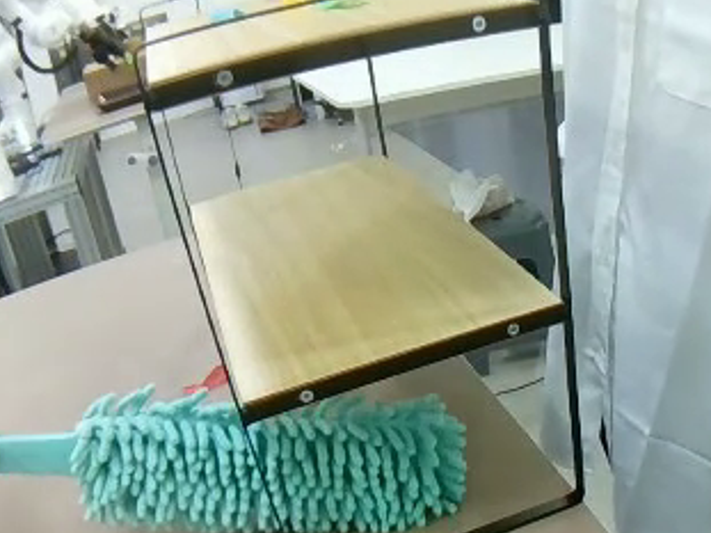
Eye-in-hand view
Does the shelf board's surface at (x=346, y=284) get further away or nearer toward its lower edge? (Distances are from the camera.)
nearer

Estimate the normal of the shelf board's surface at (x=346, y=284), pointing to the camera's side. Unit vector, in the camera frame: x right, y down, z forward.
(-0.19, -0.90, -0.40)

